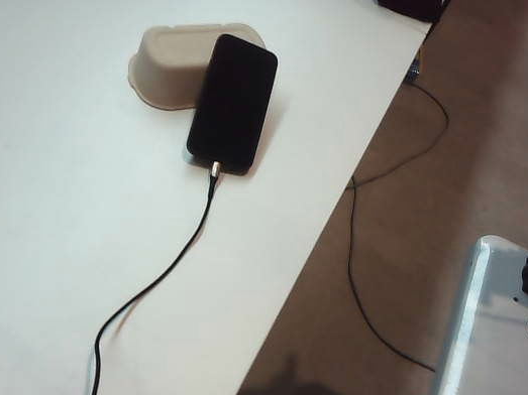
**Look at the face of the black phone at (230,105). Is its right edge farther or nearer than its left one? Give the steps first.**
Normal (right, down, forward): [0.38, -0.26, -0.89]
Result: Farther

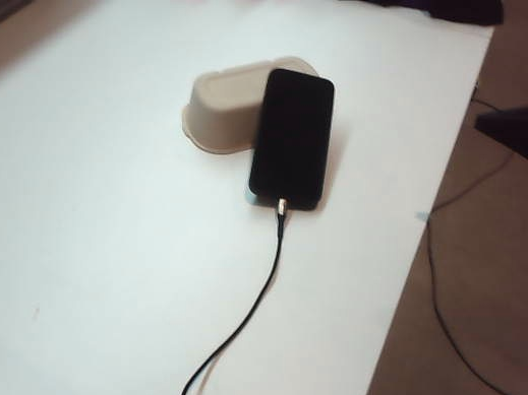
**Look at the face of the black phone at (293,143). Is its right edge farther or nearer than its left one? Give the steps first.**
Normal (right, down, forward): [0.24, -0.38, -0.89]
Result: Farther

